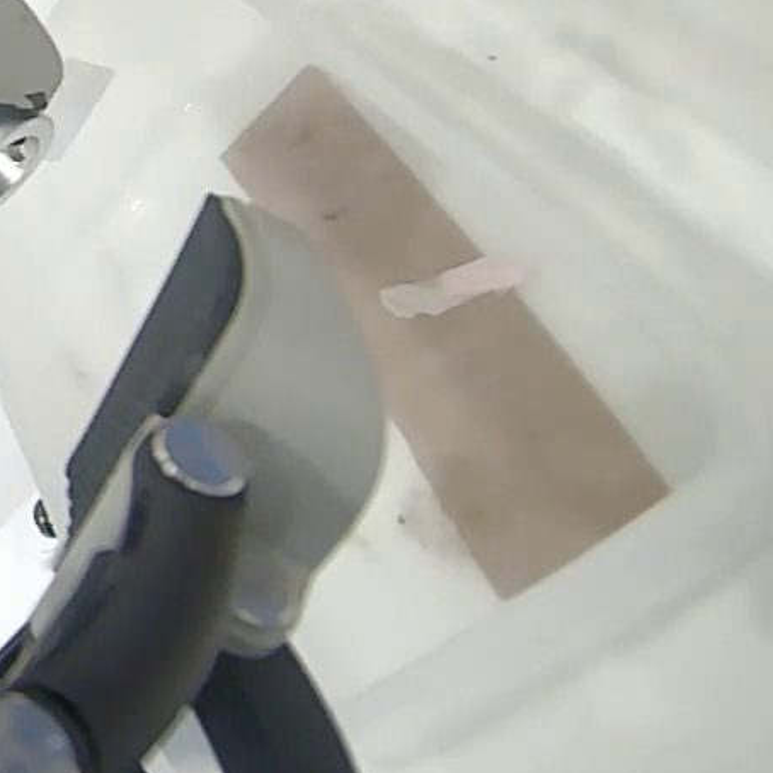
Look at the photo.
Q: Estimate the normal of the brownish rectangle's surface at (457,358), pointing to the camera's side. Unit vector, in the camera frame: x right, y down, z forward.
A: (-0.54, -0.13, -0.83)
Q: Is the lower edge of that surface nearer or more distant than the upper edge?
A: nearer
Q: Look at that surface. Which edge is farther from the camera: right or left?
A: left
